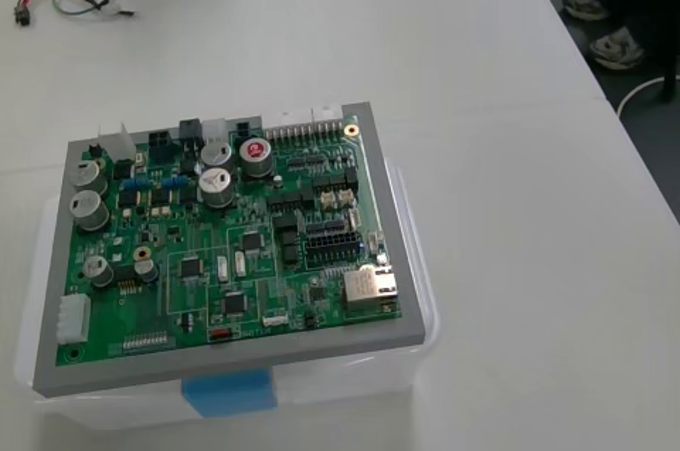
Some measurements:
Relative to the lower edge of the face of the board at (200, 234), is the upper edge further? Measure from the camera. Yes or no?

Yes.

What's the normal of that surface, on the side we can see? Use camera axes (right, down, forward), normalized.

x=-0.04, y=-0.55, z=-0.83

